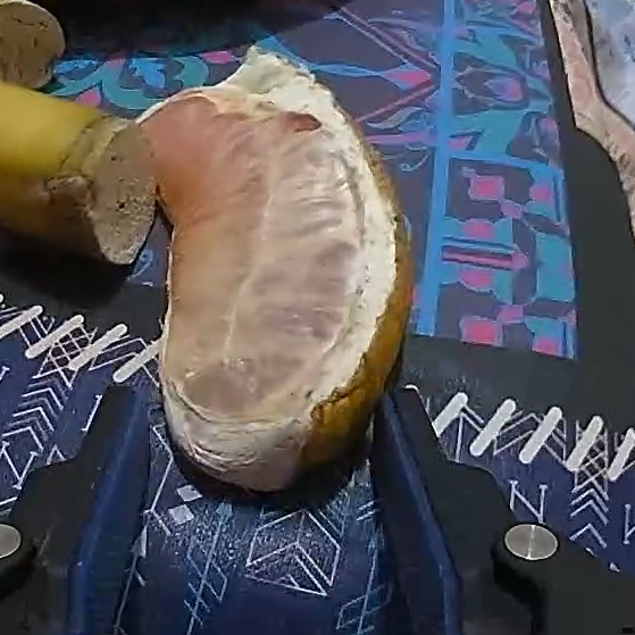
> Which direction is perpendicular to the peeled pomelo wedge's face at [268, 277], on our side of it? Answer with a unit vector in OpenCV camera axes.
(-0.24, -0.50, -0.83)
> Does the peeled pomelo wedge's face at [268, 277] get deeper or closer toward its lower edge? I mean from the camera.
Closer.
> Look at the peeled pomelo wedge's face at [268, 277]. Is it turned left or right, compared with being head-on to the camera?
Left.
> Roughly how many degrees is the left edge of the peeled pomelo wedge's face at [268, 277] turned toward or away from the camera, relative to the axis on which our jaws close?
19 degrees away.
